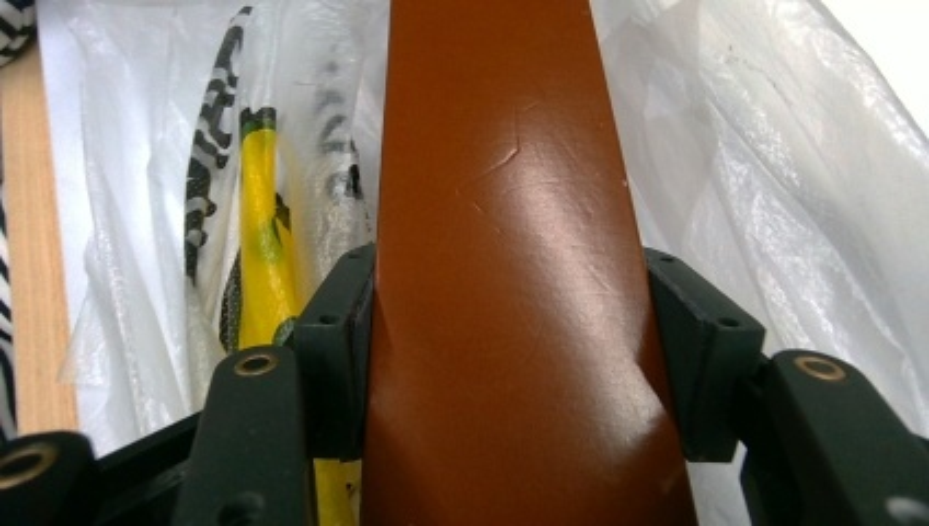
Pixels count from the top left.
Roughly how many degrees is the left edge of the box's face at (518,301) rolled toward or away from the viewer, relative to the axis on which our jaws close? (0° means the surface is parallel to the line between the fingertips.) 0°.
